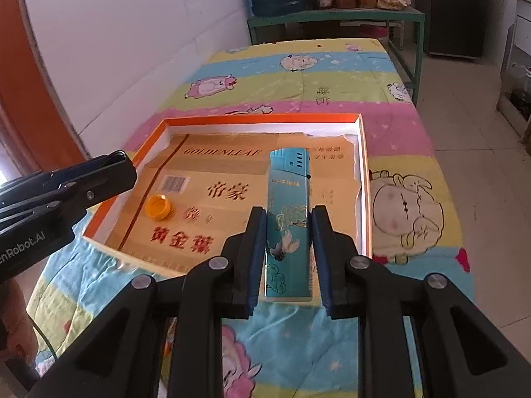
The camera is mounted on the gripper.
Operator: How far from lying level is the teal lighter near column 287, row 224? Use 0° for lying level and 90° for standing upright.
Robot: 16 degrees.
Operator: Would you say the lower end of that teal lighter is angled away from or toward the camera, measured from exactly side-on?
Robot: Toward.
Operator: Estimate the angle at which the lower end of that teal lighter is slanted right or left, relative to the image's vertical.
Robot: Left by 1 degree.
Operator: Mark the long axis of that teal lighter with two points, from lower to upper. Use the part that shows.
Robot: column 286, row 300 and column 289, row 147
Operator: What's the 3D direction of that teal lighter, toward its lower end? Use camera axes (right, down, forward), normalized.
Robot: (-0.06, 0.93, -0.37)
